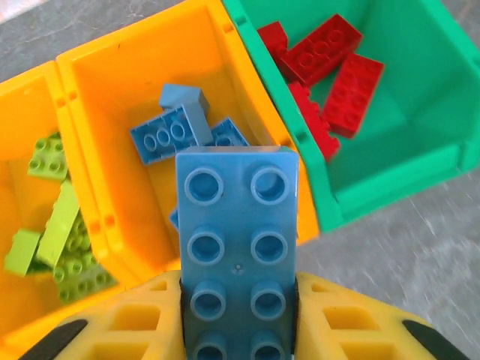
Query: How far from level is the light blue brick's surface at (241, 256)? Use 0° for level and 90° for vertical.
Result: 19°
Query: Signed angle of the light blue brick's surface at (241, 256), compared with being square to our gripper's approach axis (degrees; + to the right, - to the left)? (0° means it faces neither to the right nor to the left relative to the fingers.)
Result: 0
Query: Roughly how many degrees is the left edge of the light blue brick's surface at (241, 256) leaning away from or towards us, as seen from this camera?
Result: 0°
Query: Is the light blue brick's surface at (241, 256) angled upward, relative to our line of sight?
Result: Nope
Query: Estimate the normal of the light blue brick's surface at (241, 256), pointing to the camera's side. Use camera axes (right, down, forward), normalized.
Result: x=-0.01, y=0.14, z=-0.99
